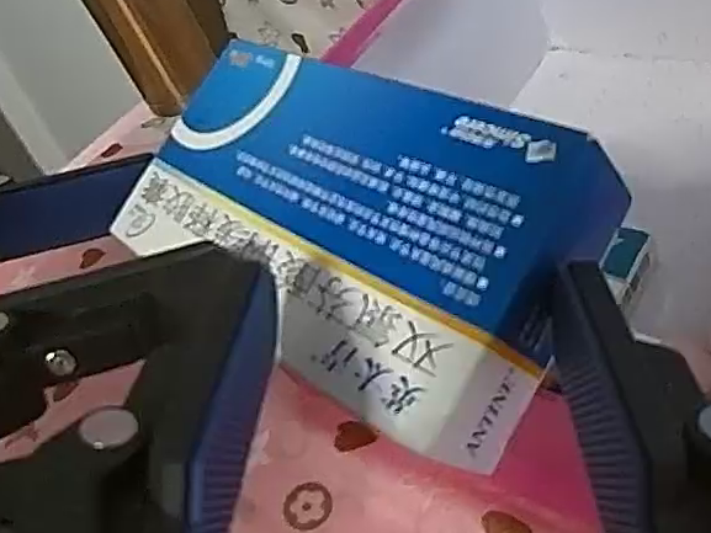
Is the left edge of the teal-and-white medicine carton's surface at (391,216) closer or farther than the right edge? Farther.
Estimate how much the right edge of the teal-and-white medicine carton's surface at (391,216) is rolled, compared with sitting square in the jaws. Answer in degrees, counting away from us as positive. -29
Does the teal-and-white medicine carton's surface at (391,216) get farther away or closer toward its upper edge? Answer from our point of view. Farther away.
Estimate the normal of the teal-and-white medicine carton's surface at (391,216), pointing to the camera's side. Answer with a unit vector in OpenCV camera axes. (-0.54, -0.35, -0.77)
